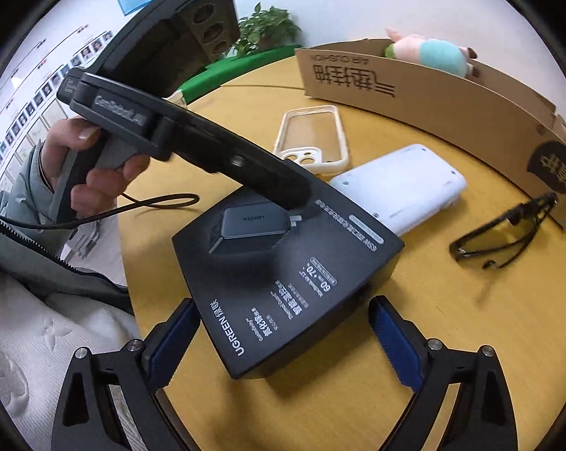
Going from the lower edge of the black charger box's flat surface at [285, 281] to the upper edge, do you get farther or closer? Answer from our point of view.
farther
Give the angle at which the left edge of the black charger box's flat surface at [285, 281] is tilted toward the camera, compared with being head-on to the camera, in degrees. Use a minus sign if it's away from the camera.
-15
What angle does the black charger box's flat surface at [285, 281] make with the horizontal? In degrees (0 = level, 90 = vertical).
1 degree
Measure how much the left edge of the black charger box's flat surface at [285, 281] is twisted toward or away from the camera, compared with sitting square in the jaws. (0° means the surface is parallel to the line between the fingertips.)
away by 14 degrees
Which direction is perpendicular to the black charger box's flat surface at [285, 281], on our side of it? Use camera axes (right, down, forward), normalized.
x=-0.25, y=-0.60, z=-0.76
